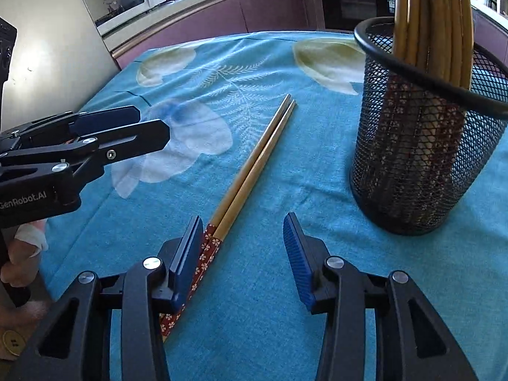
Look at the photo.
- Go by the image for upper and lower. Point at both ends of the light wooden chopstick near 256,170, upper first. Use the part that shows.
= 294,100 and 217,238
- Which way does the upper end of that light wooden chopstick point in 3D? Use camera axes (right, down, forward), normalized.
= x=0.43, y=-0.79, z=0.44
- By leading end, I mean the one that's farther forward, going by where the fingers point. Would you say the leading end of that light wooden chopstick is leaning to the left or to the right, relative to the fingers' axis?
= Right.
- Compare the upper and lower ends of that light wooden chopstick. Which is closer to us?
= Lower.
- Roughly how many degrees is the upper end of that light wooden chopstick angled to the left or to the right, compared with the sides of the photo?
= Right by 29°.
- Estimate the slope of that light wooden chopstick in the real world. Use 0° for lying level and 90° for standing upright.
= 1°.
